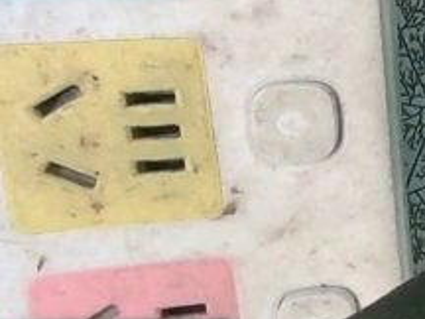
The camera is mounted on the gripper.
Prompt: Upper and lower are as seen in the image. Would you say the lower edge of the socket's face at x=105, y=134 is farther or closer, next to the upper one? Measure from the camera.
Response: Farther.

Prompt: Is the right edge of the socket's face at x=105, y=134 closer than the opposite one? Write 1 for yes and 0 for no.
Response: 1

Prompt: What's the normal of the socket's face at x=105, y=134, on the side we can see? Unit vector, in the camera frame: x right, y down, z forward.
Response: x=-0.20, y=0.28, z=-0.94

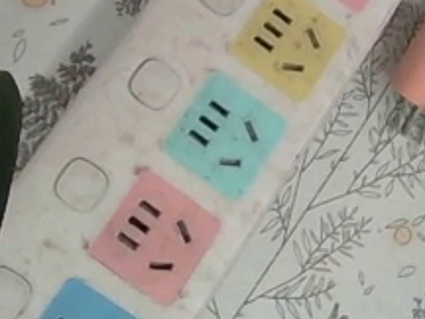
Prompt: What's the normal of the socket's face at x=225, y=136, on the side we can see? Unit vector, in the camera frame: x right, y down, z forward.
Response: x=0.22, y=0.02, z=-0.98

